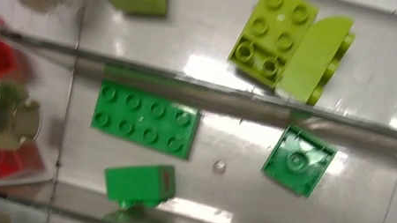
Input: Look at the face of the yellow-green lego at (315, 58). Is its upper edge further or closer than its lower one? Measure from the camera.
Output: Further.
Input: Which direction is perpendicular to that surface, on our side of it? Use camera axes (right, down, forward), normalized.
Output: x=-0.24, y=-0.15, z=-0.96
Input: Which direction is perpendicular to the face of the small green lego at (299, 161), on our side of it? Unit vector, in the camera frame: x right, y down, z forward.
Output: x=-0.31, y=-0.14, z=-0.94
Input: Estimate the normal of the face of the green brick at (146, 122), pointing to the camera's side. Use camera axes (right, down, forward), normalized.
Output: x=-0.21, y=-0.14, z=-0.97
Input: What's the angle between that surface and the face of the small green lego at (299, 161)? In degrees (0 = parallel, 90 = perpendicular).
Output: 6°.
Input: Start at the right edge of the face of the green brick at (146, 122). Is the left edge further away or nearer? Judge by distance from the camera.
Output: Further away.
